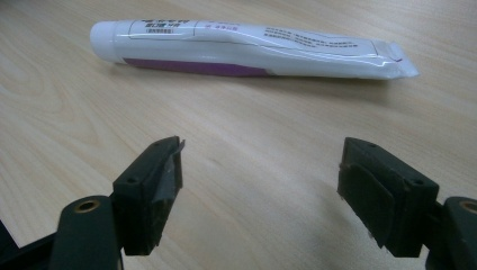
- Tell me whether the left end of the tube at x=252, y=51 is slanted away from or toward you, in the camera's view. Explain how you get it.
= Ends: left x=90, y=39; right x=421, y=64
Axis, right to left (right, down, forward): x=-0.98, y=-0.13, z=0.17
Result: away
